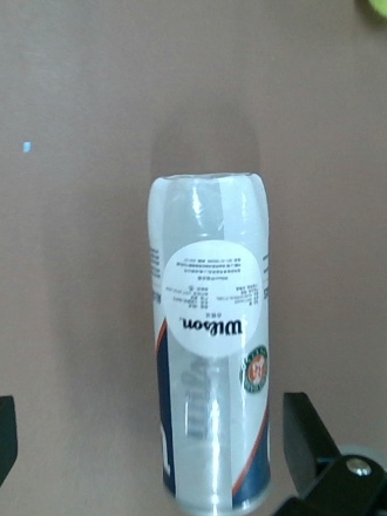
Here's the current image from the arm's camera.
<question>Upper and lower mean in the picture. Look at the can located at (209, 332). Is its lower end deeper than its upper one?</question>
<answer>yes</answer>
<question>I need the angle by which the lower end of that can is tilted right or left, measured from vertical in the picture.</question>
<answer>4° right</answer>
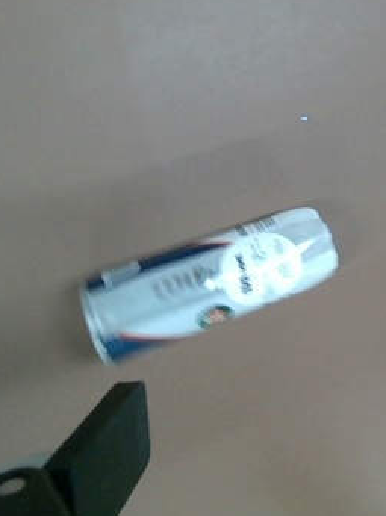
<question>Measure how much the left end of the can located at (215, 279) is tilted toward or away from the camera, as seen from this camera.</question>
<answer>5° toward</answer>
